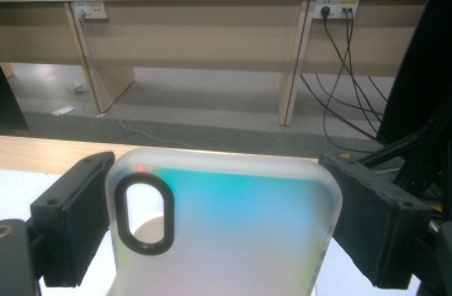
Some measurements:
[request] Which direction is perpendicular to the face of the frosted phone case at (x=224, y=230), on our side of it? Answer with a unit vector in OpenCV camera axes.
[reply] x=0.06, y=0.36, z=-0.93
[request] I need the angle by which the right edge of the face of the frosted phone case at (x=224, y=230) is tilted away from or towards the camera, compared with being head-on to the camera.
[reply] 4 degrees away from the camera
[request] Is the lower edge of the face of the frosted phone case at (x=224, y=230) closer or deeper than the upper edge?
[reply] Deeper
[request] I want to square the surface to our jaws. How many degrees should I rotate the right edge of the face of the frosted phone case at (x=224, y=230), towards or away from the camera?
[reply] Turn it 3 degrees away from the camera
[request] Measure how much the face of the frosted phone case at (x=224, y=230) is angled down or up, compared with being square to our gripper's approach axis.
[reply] 3 degrees down
